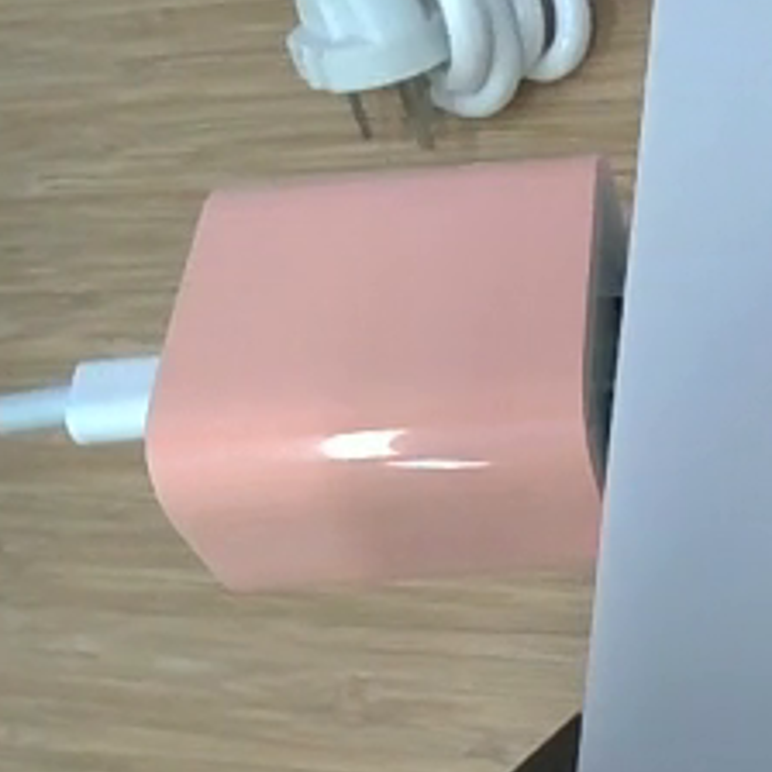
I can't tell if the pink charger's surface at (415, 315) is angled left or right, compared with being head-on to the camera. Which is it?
Left.
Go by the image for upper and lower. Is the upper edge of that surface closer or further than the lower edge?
Further.
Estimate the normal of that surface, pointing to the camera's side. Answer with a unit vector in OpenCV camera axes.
x=-0.32, y=-0.61, z=-0.73
